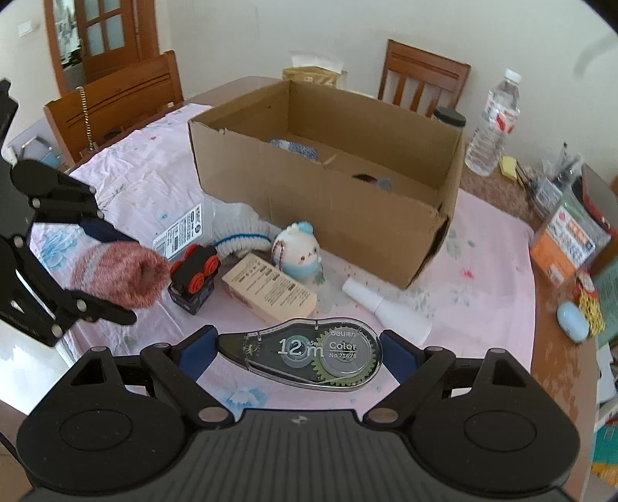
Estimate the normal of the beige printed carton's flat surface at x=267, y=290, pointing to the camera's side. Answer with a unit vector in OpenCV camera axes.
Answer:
(0.07, -0.64, -0.76)
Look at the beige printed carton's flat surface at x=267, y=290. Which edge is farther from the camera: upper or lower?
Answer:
upper
